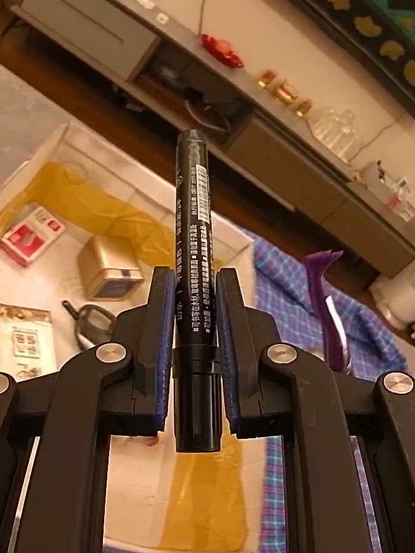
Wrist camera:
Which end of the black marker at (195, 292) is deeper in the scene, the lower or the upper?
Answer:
Upper.
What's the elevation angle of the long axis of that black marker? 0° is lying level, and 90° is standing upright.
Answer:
10 degrees.
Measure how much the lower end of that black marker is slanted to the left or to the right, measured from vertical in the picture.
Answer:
1 degree right.
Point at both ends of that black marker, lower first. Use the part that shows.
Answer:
(198, 452) and (192, 130)
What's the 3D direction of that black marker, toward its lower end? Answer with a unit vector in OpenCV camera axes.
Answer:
(0.04, 0.87, -0.49)
